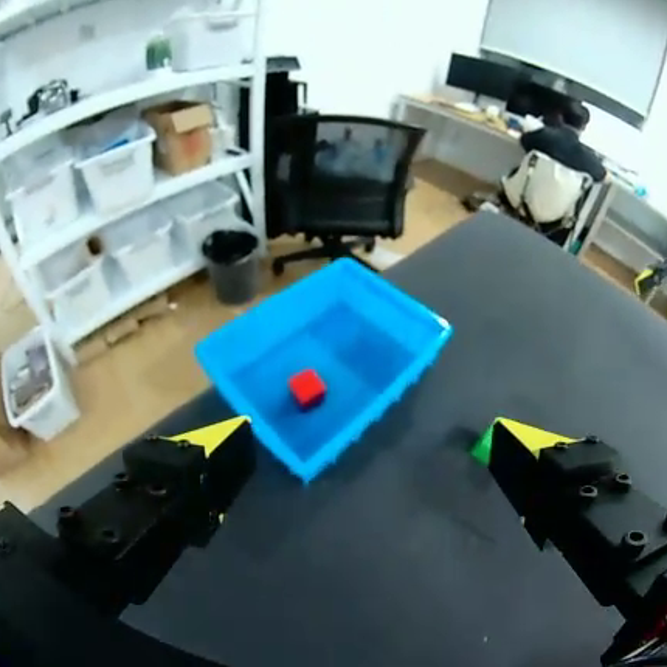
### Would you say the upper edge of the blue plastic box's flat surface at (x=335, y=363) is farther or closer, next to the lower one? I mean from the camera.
Farther

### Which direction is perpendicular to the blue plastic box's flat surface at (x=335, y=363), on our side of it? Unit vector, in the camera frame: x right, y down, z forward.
[0.07, -0.63, -0.77]

